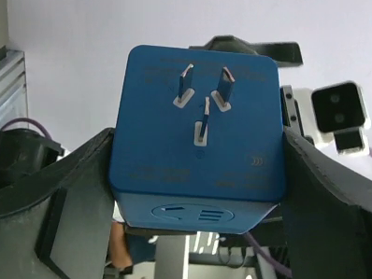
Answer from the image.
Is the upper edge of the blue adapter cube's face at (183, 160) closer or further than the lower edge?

Further

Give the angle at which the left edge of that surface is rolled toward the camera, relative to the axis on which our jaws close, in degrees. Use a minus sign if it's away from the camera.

7

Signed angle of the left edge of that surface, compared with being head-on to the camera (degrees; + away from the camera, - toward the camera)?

-5

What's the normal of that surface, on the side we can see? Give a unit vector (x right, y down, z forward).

x=0.09, y=-0.38, z=-0.92

